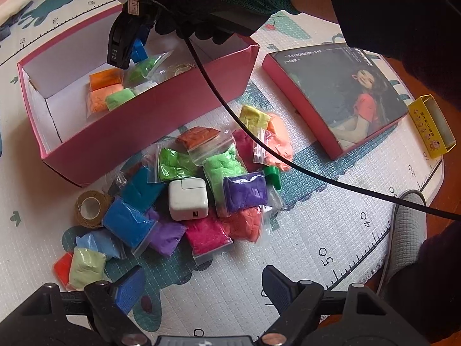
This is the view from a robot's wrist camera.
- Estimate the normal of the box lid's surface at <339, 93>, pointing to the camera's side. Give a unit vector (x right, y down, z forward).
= x=0.17, y=-0.33, z=-0.93
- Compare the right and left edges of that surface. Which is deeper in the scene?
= Right
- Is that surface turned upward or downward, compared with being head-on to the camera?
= Up
